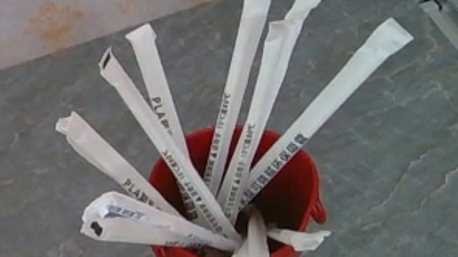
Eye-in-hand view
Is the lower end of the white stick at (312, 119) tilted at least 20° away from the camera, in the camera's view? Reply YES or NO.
YES
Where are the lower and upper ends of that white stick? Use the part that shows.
(234, 203) and (400, 24)
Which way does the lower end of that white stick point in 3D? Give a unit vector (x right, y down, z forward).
[-0.50, 0.68, 0.54]
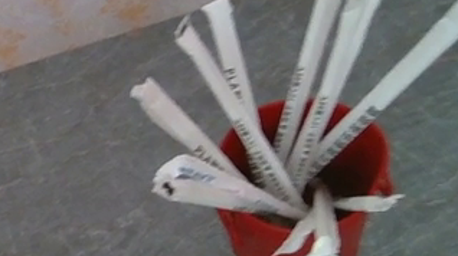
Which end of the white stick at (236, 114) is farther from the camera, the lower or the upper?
lower
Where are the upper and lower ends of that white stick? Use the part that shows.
(179, 22) and (296, 209)
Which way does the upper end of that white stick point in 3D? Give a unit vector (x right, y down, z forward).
[-0.43, -0.71, -0.56]
